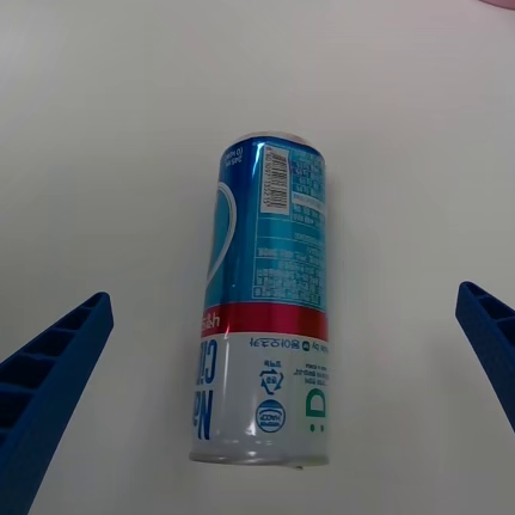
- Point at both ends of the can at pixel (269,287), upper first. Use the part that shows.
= (275,133) and (261,465)
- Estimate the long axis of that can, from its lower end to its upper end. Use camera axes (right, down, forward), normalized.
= x=0.05, y=-0.95, z=0.32
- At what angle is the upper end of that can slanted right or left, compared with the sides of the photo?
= right by 2 deg
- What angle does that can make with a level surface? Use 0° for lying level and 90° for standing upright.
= 1 deg
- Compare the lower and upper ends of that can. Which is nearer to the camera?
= the lower end
